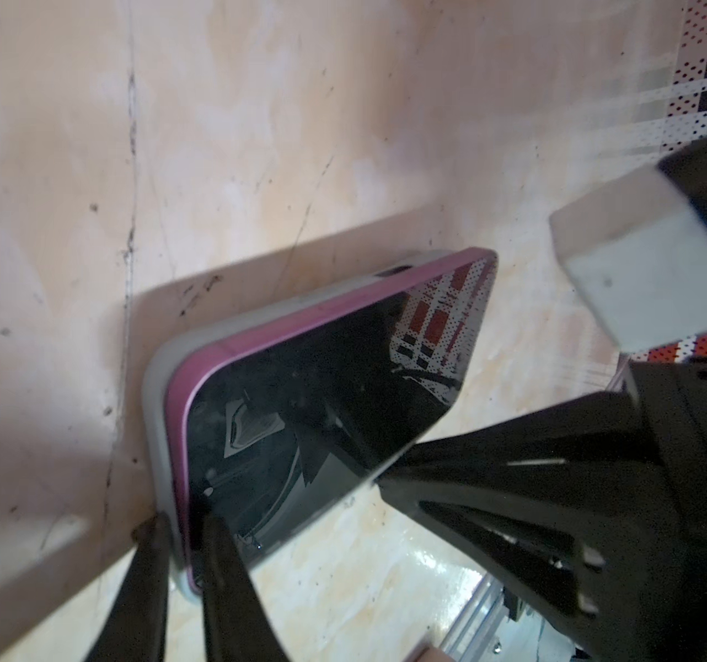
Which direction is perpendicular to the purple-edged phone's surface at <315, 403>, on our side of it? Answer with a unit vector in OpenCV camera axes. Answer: [0.80, 0.29, -0.52]
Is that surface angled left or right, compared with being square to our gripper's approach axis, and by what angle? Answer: right by 31 deg
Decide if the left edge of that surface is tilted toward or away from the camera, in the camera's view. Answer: toward
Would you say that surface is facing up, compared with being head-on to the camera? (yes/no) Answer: no
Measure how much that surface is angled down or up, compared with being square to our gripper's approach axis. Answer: up by 7 deg
